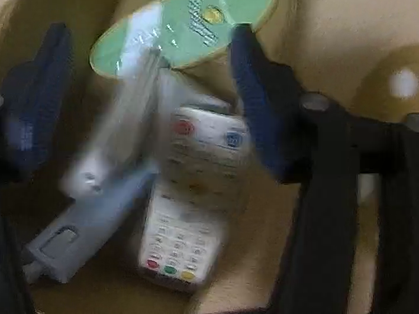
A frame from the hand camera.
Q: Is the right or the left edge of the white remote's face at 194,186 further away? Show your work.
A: Normal (right, down, forward): (-0.29, 0.49, -0.82)
Result: left
